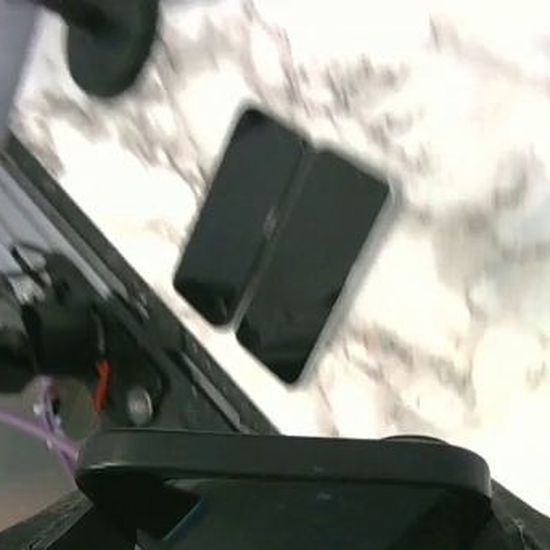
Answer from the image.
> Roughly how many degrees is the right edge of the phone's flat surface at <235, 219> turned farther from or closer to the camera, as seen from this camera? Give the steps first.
Normal (right, down, forward): (-0.66, -0.06, -0.75)
Result: closer to the camera by 45°
